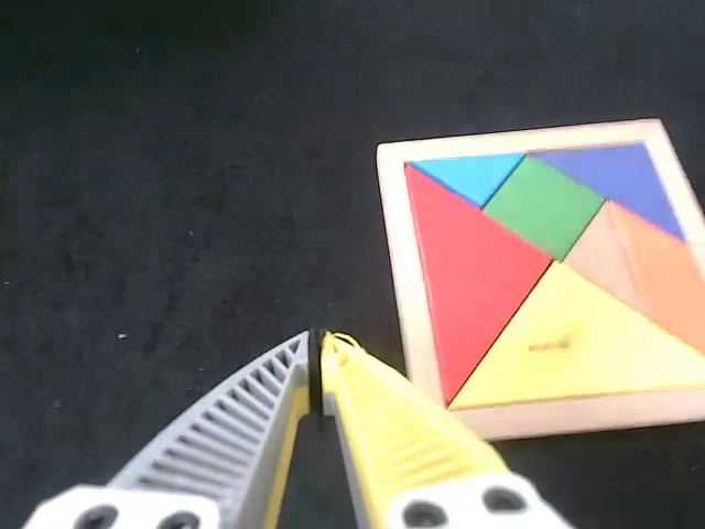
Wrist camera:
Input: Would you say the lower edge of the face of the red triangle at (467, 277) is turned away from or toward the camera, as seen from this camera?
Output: Toward the camera
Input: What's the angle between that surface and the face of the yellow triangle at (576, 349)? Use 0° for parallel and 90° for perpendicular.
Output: 3°
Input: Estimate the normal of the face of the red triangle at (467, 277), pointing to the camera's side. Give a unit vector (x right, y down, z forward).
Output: x=0.02, y=-0.38, z=-0.92
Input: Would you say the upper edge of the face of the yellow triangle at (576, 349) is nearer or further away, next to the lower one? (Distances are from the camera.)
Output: Further away
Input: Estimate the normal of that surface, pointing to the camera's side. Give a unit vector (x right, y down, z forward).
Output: x=-0.03, y=-0.39, z=-0.92
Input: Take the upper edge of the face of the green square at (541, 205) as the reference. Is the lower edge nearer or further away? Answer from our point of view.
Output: Nearer
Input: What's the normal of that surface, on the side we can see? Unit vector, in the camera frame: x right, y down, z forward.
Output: x=-0.02, y=-0.38, z=-0.92
